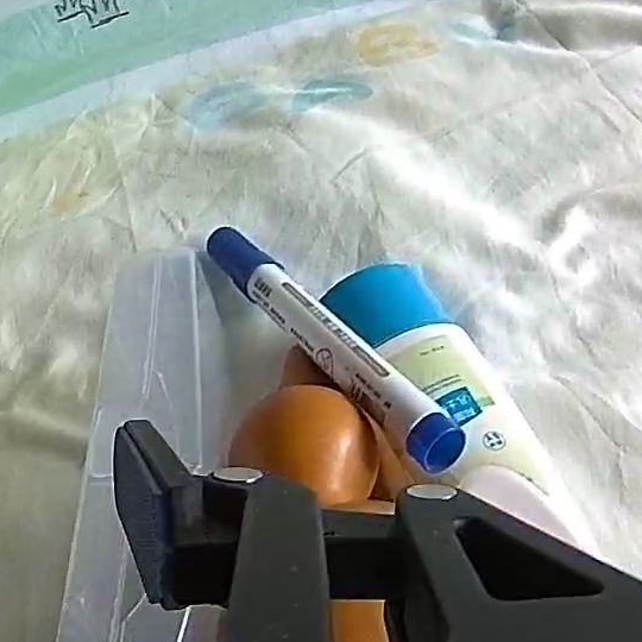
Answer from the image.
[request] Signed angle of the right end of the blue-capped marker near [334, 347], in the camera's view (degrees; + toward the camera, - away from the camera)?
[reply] 49
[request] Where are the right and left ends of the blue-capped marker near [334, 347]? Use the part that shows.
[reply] [455, 461] and [211, 234]
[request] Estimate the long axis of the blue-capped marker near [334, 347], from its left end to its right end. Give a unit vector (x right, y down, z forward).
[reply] (0.49, 0.44, -0.75)
